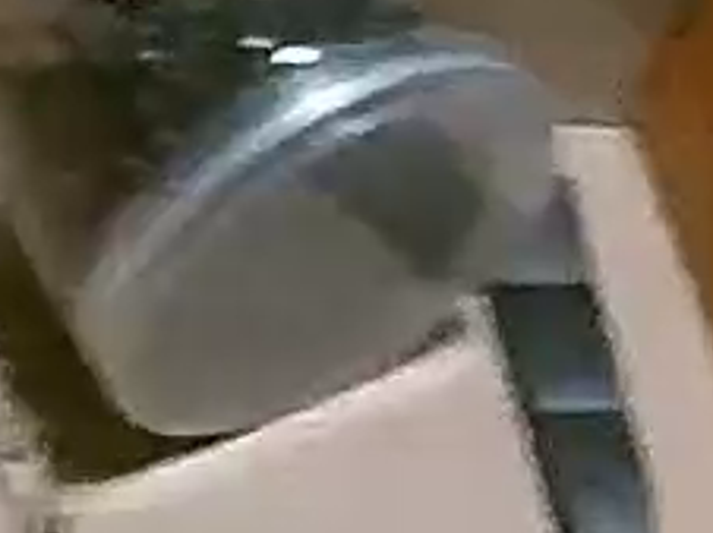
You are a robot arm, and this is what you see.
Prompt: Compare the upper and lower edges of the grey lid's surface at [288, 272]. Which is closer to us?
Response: upper

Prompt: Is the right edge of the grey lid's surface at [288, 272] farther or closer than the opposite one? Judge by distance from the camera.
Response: farther

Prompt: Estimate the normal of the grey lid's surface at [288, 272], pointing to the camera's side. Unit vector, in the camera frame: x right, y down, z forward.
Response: x=0.43, y=0.74, z=-0.52

